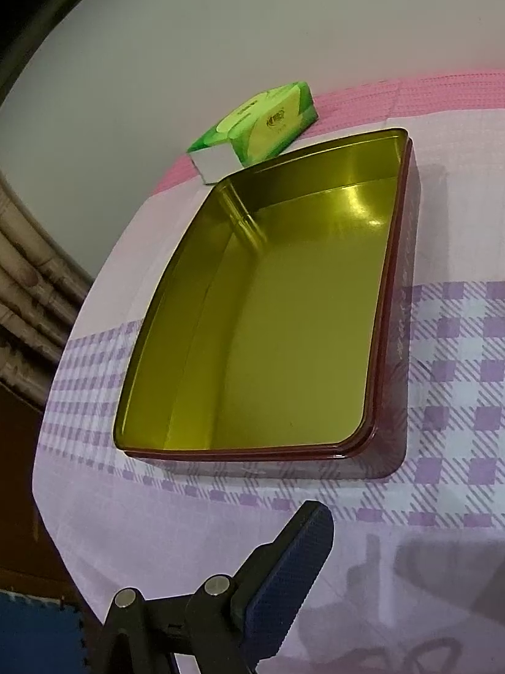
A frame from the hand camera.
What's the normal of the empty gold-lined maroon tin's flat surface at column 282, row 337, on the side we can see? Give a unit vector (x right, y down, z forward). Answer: x=-0.54, y=-0.51, z=-0.67
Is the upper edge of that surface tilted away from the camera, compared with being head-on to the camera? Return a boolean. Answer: True
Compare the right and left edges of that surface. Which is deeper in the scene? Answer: The left edge.
